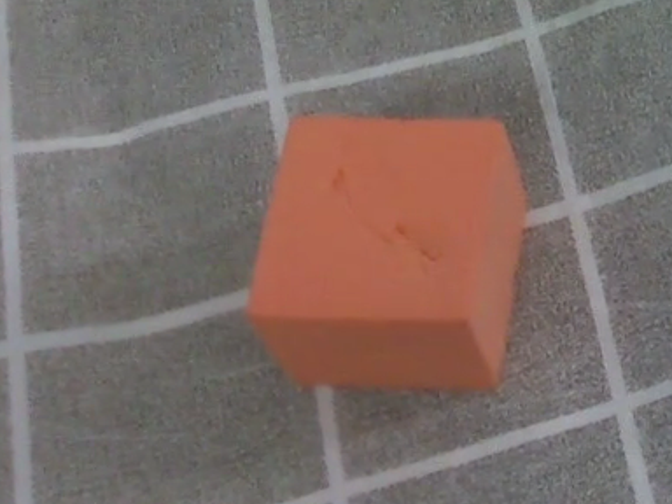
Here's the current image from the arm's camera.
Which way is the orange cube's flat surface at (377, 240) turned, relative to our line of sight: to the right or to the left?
to the left

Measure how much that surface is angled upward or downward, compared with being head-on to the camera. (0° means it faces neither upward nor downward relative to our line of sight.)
24° upward

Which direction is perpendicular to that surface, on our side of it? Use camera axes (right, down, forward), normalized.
[-0.21, -0.40, -0.89]

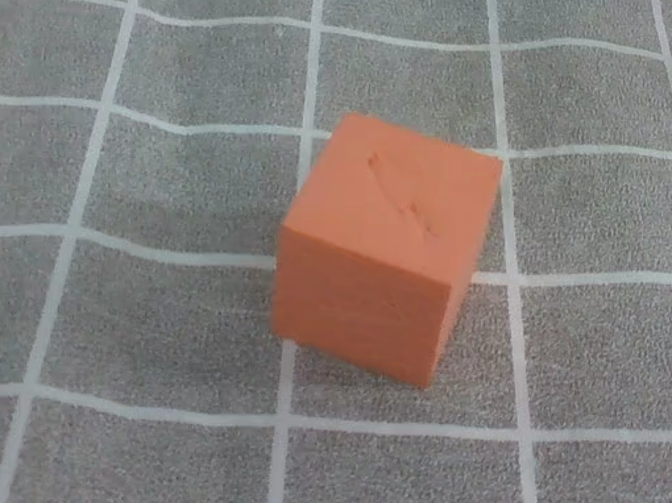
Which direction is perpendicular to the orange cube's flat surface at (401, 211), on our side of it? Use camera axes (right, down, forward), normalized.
[0.08, -0.64, -0.76]

